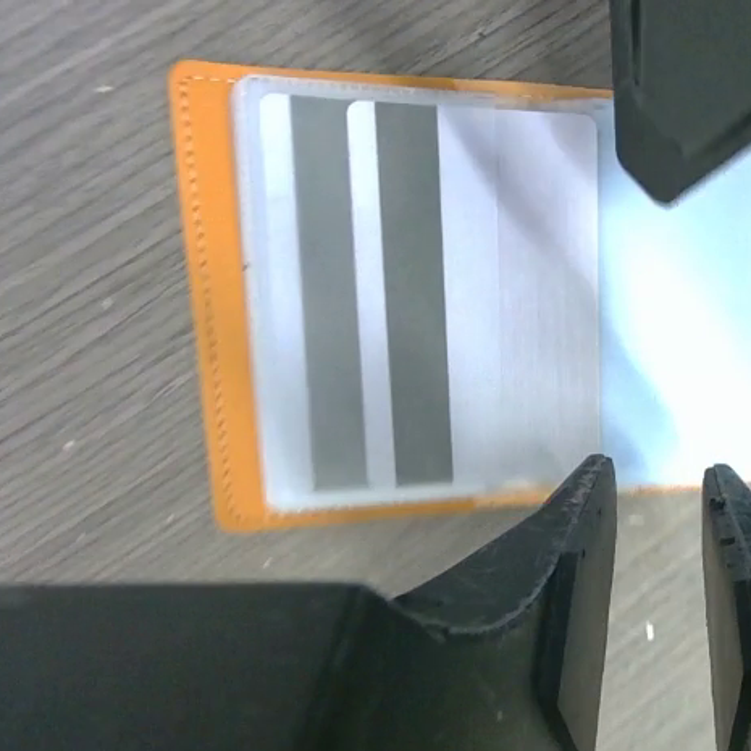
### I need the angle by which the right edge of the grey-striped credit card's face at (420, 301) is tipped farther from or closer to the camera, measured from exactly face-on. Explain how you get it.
Normal (right, down, forward): x=-0.18, y=0.10, z=-0.98
Result: Closer to the camera by 7°.

